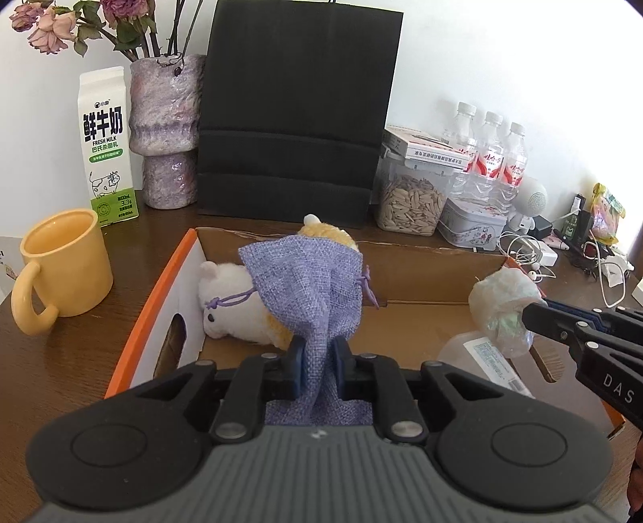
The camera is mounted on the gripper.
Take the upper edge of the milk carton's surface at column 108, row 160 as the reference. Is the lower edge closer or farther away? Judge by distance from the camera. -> farther away
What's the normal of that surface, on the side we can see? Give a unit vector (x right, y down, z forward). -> x=0.63, y=0.48, z=-0.61
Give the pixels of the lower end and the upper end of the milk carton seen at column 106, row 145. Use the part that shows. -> column 119, row 222 and column 102, row 69
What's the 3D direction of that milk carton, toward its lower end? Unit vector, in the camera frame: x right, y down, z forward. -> x=-0.09, y=0.83, z=0.54
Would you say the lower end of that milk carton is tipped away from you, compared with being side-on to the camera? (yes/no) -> yes
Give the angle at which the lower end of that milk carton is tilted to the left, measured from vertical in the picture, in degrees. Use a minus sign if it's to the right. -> -6
